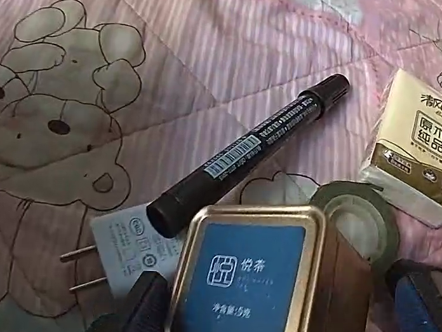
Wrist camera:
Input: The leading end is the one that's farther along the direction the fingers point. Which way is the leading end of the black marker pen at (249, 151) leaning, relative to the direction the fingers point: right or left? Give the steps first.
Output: Ends: right (346, 78); left (153, 227)
Axis, left to right (right, down, forward): x=0.65, y=-0.49, z=0.58
Fingers: x=0.14, y=-0.24, z=0.96
Result: Right.
